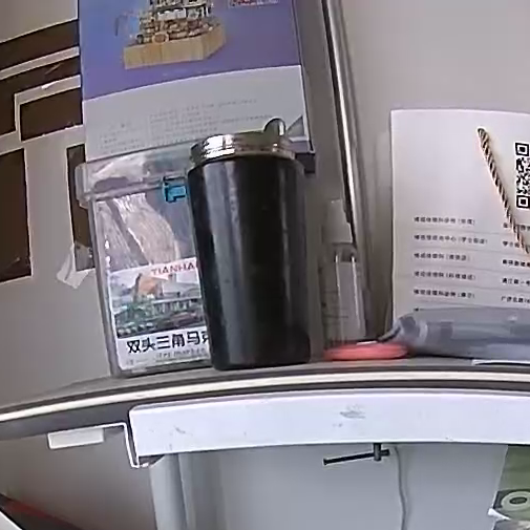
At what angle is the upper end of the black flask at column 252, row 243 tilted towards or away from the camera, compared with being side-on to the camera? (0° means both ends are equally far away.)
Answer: 7 deg away from the camera.
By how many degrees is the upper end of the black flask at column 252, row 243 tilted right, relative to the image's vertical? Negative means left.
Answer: -6
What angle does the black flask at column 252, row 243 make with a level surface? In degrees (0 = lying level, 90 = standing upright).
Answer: 89 deg.
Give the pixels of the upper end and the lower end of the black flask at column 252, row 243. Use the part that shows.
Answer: column 239, row 122 and column 264, row 367
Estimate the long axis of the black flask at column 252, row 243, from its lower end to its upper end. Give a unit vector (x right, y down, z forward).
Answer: (-0.09, -0.99, 0.08)
